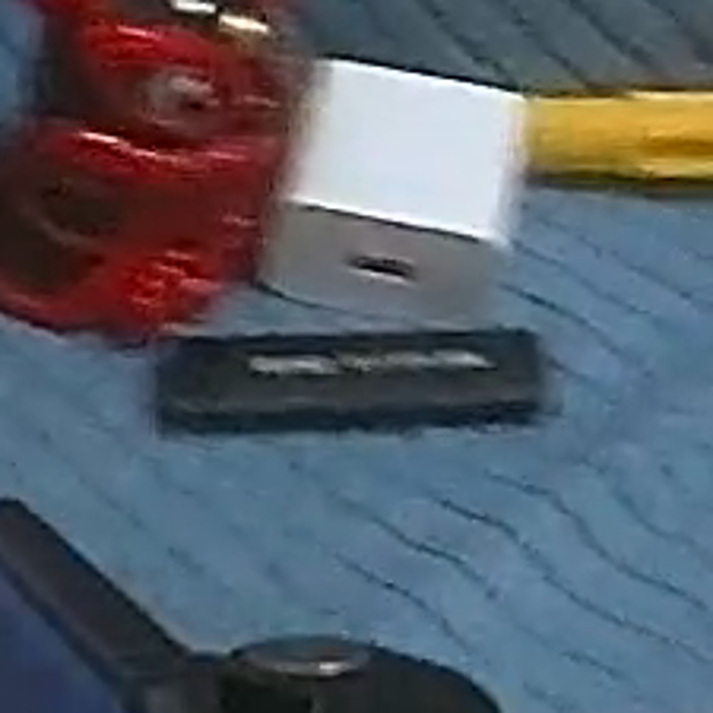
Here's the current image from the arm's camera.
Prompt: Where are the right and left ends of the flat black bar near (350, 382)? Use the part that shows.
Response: (549, 370) and (150, 392)

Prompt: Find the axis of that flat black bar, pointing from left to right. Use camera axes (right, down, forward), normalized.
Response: (0.98, -0.04, 0.17)

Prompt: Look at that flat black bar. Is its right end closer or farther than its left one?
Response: farther

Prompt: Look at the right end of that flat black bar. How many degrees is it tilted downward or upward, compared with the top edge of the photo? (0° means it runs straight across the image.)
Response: 3 degrees up

